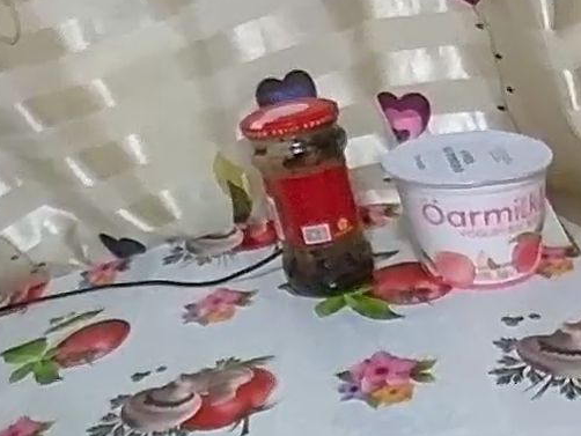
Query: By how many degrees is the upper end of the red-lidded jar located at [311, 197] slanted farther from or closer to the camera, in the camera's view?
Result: closer by 21 deg
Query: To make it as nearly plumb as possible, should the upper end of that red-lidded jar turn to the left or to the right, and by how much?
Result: turn it left by 2 deg
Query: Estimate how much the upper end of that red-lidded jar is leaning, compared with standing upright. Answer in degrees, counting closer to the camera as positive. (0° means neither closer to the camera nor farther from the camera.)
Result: 1
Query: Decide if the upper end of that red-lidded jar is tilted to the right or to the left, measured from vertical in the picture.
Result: left
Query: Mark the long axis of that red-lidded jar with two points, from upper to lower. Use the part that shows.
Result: [287, 100] and [333, 295]
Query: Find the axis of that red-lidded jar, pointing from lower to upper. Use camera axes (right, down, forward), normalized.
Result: x=-0.21, y=-0.91, z=-0.36
